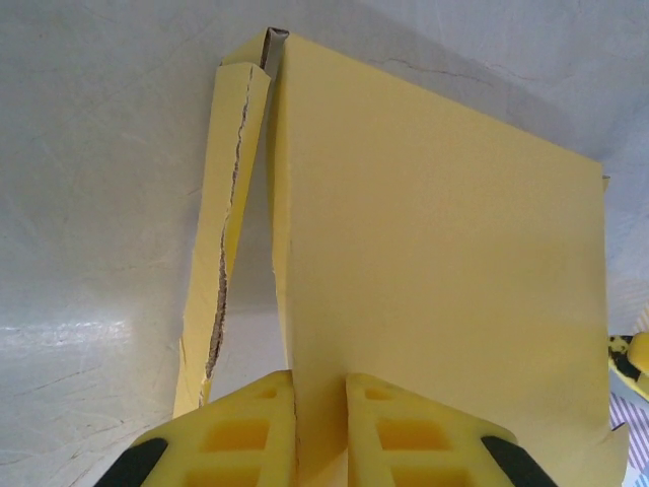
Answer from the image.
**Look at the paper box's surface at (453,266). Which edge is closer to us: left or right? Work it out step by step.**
Normal (right, down, forward): (0.63, -0.02, -0.78)
Result: left

